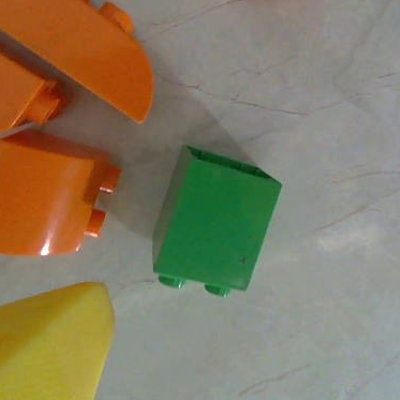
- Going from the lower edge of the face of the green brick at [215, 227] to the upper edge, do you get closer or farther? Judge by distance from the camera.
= closer
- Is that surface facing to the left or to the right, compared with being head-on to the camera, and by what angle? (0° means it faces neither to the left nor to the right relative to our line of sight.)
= to the right by 10 degrees
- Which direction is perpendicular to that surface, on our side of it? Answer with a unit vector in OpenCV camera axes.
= (0.12, 0.24, -0.96)
